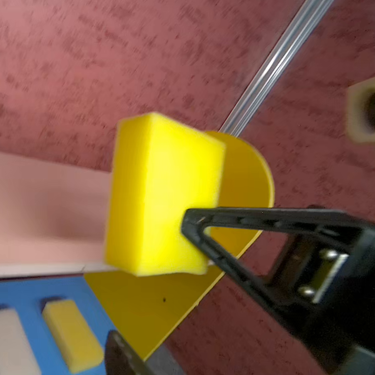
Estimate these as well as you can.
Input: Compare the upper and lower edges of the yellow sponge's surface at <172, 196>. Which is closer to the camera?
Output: Upper
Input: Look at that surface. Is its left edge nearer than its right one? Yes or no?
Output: Yes
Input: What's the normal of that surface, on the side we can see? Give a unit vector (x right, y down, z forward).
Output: x=0.85, y=0.08, z=-0.53
